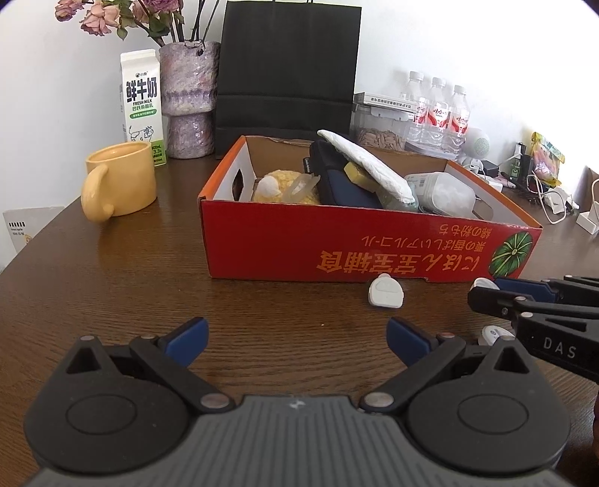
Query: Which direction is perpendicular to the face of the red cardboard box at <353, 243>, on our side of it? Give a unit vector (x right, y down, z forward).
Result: (0.04, 0.58, -0.81)
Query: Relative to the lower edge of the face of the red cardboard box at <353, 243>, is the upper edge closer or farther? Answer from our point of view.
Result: closer
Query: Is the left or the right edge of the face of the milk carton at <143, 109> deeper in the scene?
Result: the right edge
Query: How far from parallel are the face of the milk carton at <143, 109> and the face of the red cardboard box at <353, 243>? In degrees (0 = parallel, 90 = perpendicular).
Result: 38°
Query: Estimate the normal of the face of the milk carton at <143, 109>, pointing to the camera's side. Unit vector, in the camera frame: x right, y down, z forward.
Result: (0.65, 0.44, -0.63)
